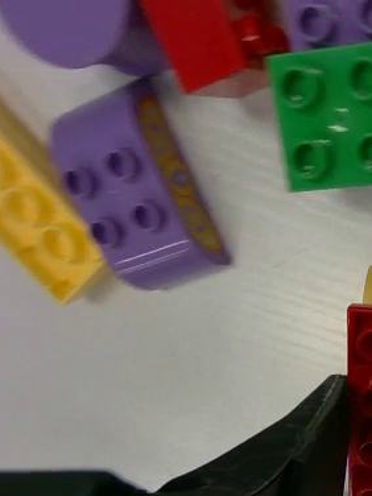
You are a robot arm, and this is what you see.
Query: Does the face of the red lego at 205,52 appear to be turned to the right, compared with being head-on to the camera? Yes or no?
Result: No.
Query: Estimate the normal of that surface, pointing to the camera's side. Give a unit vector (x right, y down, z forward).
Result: x=-0.51, y=0.28, z=-0.81
